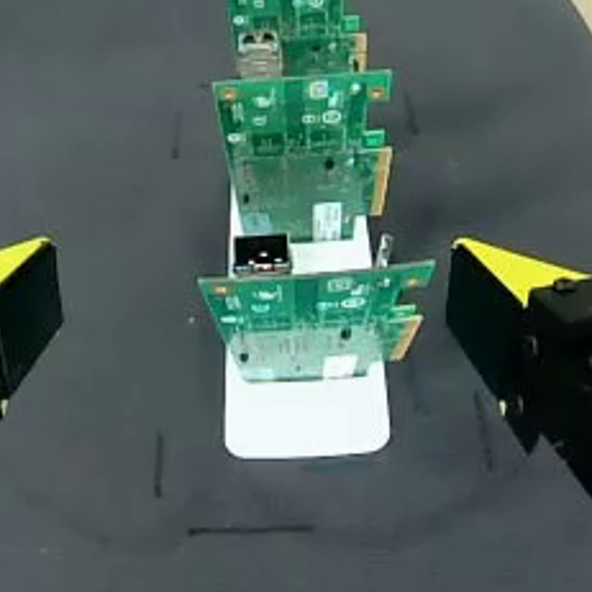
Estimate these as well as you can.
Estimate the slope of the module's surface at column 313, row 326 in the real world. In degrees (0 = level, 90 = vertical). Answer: 90°
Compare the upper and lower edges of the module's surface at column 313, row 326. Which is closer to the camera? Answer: the upper edge
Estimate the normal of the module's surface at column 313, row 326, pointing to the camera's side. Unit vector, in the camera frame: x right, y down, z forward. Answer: [0.04, 0.92, -0.40]
